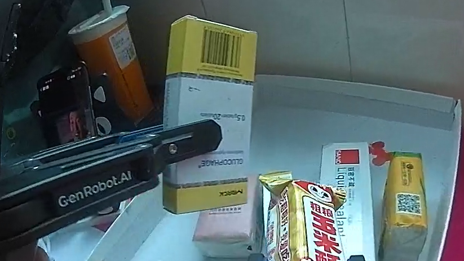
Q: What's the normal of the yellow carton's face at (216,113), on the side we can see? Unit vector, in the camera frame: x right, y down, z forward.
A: x=0.54, y=0.05, z=-0.84
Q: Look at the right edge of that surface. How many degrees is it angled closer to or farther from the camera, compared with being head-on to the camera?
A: 30 degrees farther
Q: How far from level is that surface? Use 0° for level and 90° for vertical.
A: 74 degrees
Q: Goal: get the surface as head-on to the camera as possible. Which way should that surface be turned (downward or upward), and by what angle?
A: Turn it 1 degree up
